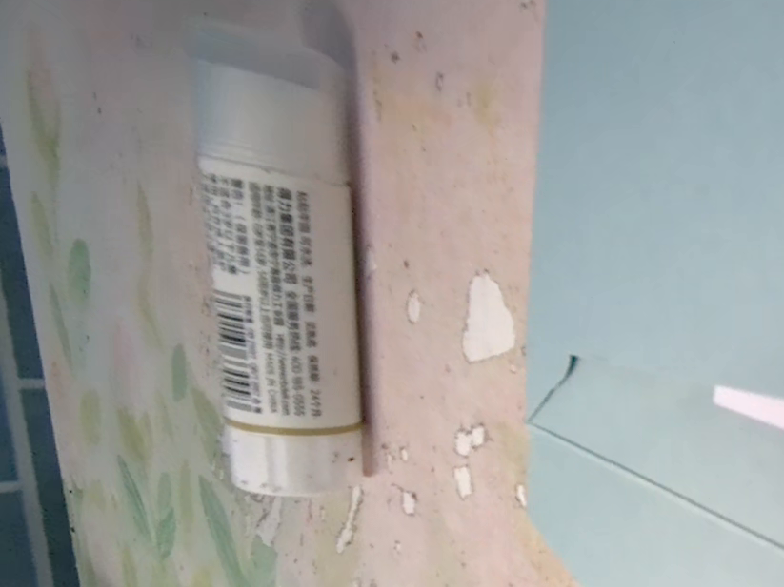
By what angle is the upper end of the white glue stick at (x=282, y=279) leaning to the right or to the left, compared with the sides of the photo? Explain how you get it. Ends: upper (x=268, y=34); lower (x=294, y=495)
Result: left by 3°
